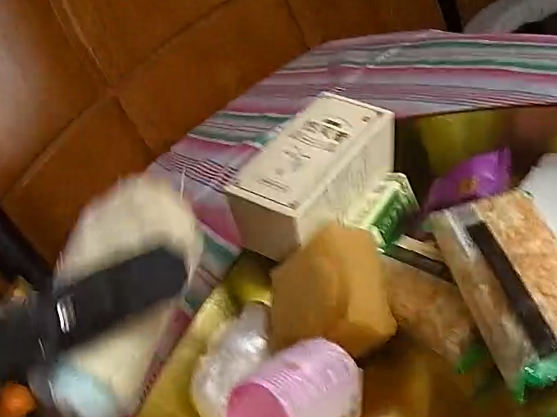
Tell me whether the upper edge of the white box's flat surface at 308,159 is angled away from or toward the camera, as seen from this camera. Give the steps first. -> Normal (right, down, forward): [-0.15, -0.64, -0.75]
Result: away
